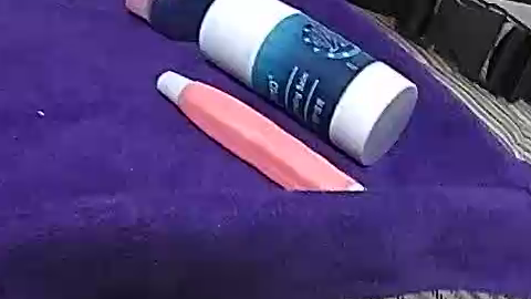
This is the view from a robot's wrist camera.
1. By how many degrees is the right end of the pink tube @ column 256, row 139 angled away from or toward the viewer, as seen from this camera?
toward the viewer by 23 deg
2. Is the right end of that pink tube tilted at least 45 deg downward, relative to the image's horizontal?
no
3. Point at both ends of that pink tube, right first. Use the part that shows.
column 352, row 205 and column 156, row 80
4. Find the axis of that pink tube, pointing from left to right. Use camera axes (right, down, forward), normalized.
[0.78, 0.50, -0.37]
